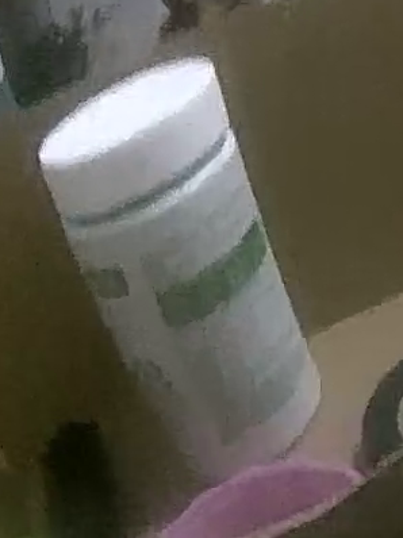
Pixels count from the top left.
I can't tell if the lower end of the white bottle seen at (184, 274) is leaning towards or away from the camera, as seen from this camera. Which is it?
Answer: away
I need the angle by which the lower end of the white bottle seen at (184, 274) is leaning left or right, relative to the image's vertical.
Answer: right by 19 degrees
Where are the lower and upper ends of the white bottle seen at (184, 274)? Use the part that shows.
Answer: (259, 465) and (127, 78)
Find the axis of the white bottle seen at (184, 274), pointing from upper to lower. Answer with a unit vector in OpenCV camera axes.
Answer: x=0.34, y=0.84, z=0.41
